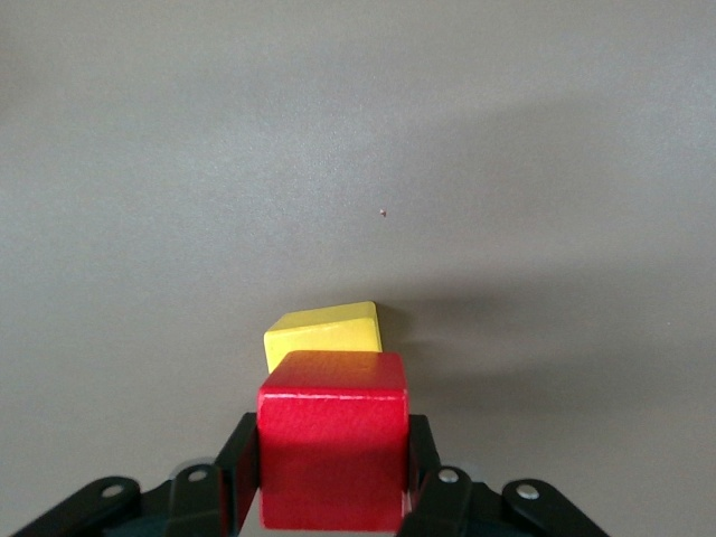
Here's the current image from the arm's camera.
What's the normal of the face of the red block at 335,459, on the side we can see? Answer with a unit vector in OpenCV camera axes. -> (-0.04, 0.09, -1.00)
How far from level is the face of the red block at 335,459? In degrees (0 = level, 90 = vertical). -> 1°
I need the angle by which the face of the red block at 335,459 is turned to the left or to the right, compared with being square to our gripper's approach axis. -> 2° left
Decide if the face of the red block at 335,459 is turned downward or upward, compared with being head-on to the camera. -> down
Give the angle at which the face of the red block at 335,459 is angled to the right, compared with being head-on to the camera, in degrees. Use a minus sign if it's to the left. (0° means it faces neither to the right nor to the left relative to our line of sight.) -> -6
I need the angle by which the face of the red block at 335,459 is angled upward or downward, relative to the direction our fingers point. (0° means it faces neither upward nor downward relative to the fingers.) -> 1° down
